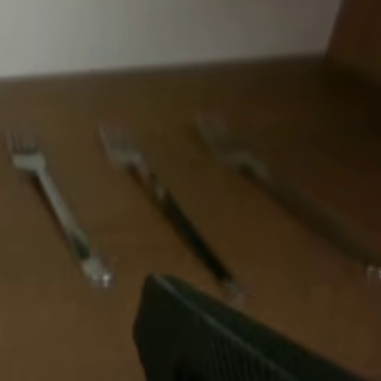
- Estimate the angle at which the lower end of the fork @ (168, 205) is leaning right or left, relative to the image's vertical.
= 39° right
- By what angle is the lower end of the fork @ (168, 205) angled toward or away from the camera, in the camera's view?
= 47° toward the camera
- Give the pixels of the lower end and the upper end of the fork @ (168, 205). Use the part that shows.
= (241, 297) and (104, 126)
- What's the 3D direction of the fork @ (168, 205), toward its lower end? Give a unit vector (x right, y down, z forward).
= x=0.43, y=0.55, z=-0.71
